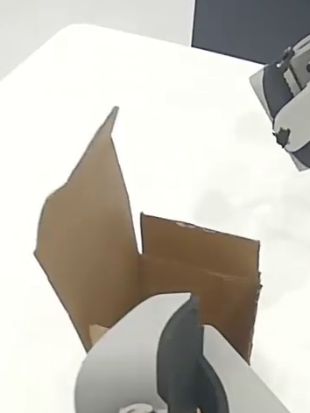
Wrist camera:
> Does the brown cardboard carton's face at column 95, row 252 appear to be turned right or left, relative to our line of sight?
Right.
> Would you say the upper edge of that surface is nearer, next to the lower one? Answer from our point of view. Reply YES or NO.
YES
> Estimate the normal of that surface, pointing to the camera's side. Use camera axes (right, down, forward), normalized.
(0.94, 0.13, -0.31)
